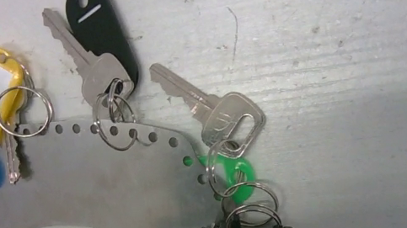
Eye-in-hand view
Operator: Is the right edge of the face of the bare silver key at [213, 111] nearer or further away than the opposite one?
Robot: Nearer.
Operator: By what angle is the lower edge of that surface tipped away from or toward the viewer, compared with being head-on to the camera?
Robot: 0°.
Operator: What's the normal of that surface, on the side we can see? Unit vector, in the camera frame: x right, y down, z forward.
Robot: (-0.36, 0.02, -0.93)
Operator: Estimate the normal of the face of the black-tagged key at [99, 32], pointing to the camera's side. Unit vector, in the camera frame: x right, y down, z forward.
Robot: (-0.38, 0.06, -0.92)
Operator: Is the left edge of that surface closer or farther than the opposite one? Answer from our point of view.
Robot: Farther.
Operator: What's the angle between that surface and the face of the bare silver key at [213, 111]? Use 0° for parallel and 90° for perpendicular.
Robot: 3°.
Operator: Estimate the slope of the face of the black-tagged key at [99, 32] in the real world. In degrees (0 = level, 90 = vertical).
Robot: 3°.
